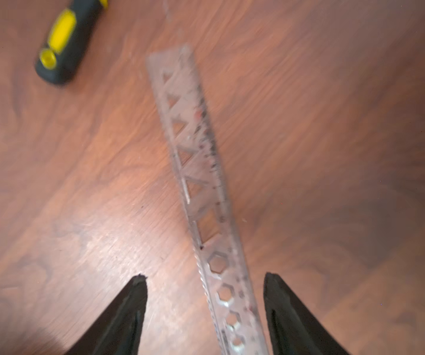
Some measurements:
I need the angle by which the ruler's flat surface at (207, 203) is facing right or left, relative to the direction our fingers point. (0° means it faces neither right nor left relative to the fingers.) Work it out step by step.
Normal (right, down, forward): [0.01, 0.08, -1.00]
Fingers: [-0.01, -0.46, 0.89]
Result: 0 degrees.
